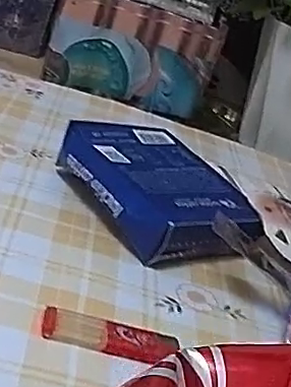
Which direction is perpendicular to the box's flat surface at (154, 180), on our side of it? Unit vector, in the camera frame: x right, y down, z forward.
x=0.33, y=-0.85, z=-0.41
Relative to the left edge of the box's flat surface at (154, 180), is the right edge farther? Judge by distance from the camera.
Yes.
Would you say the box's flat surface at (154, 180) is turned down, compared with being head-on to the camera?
No.
